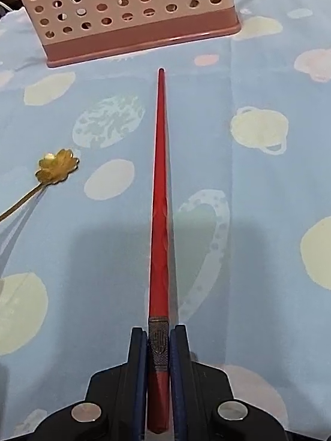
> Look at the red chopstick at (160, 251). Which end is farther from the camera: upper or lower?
Upper
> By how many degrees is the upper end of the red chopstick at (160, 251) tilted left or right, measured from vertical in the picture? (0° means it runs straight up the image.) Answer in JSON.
{"direction": "none", "degrees": 0}
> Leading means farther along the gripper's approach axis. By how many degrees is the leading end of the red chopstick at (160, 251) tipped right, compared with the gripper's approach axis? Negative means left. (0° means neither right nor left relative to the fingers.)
0
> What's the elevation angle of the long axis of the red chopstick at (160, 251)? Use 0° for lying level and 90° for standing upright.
8°
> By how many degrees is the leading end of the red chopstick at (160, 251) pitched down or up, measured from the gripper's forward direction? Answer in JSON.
{"direction": "up", "degrees": 34}
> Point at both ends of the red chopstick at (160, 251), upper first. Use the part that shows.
(160, 68) and (159, 433)
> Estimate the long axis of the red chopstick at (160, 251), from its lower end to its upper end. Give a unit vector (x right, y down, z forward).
x=-0.01, y=-0.70, z=0.72
